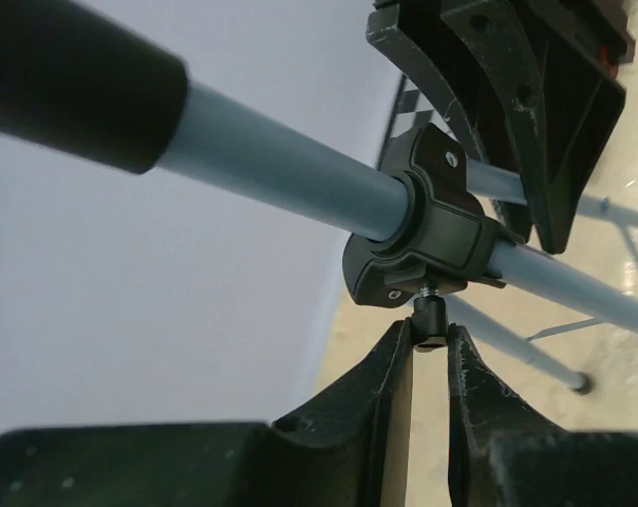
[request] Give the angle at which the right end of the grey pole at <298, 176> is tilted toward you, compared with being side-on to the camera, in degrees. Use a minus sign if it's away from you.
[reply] -35
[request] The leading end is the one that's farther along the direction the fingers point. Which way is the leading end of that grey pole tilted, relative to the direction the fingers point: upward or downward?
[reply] down
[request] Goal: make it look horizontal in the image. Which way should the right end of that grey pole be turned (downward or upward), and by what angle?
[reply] turn it up by 22 degrees
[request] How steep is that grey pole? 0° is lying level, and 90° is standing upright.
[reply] 85 degrees
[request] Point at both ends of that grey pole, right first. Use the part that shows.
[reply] <403, 218> and <173, 125>
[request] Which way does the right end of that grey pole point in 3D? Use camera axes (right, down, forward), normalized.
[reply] (0.76, 0.20, 0.62)
